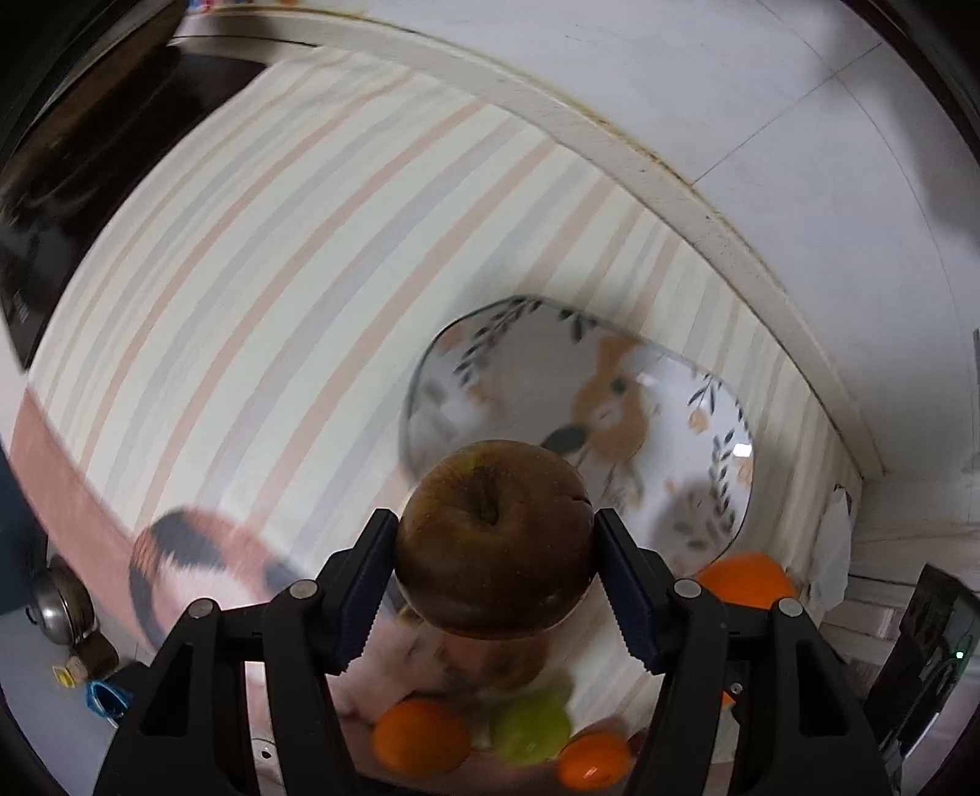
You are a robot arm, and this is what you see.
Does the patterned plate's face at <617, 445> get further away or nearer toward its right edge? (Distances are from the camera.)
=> further away
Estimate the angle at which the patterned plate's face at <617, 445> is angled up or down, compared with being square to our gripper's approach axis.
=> up by 20 degrees
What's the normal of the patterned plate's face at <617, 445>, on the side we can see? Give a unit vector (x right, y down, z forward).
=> x=0.23, y=-0.12, z=-0.97
